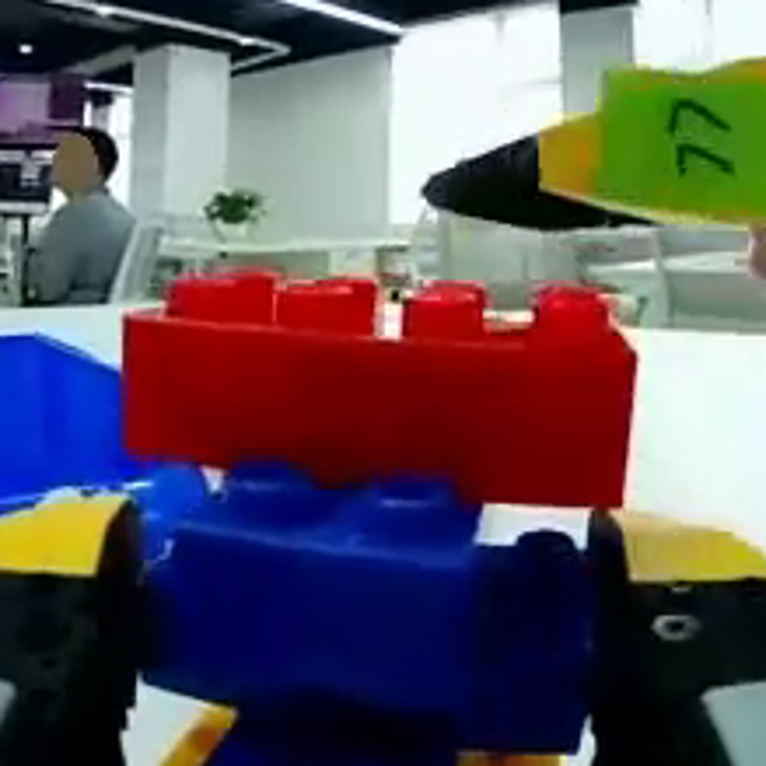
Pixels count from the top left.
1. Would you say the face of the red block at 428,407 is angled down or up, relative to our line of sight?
down
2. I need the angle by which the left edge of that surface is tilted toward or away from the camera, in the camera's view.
away from the camera by 8°
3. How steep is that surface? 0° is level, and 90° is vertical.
88°
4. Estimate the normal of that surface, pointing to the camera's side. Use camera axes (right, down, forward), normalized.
x=-0.19, y=0.18, z=-0.96
